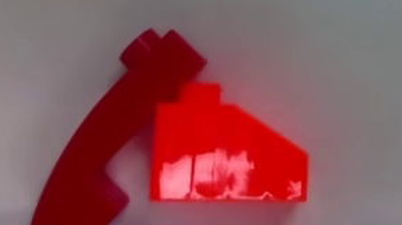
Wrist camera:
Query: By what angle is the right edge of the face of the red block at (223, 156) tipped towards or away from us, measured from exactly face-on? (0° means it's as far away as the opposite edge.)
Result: 1 degree towards us.
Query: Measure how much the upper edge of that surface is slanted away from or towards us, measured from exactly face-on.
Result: 4 degrees towards us.
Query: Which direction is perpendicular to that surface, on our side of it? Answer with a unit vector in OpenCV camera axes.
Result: [-0.04, 0.02, -1.00]
